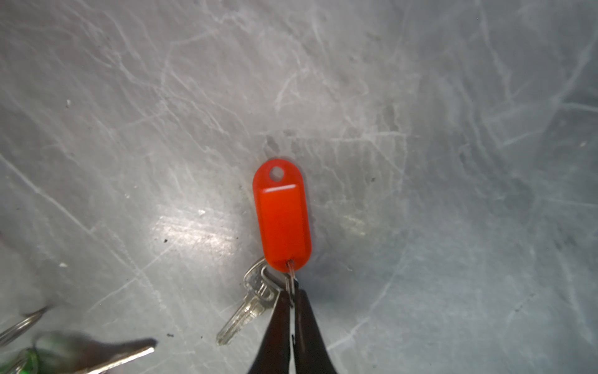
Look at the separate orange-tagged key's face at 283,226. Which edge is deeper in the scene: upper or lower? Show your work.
Normal (right, down, forward): (0.07, 0.24, -0.97)
Result: Lower
